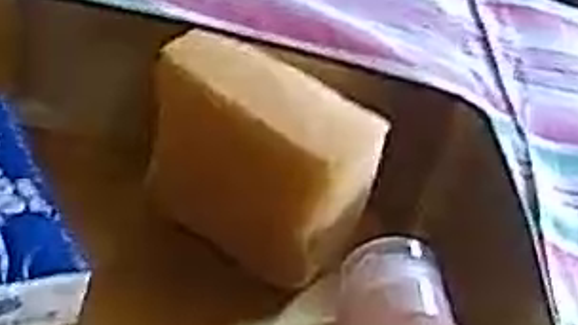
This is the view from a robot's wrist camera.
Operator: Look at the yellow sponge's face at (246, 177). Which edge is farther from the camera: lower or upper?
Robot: lower
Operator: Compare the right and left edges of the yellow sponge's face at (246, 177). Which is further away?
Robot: left
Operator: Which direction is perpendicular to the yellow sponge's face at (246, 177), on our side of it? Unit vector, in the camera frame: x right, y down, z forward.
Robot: x=-0.43, y=0.47, z=-0.77
